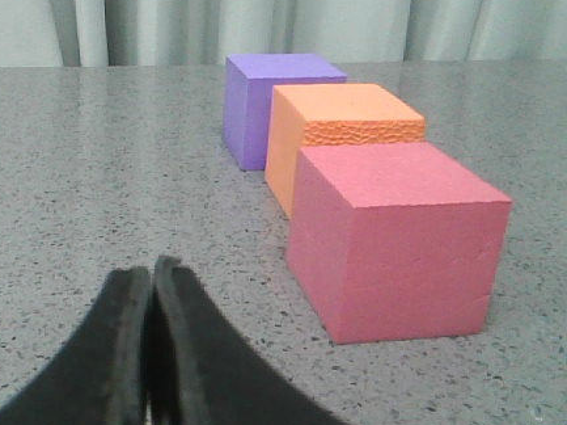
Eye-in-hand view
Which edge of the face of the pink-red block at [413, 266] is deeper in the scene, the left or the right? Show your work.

Normal (right, down, forward): x=0.28, y=0.43, z=-0.86
Result: the right edge

